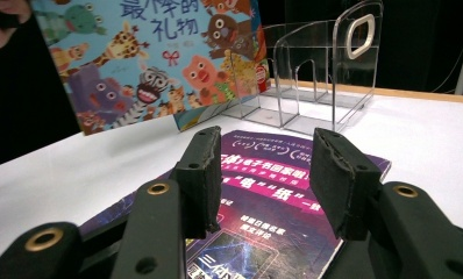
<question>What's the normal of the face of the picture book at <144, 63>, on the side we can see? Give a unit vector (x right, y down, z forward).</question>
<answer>(0.43, 0.24, -0.87)</answer>
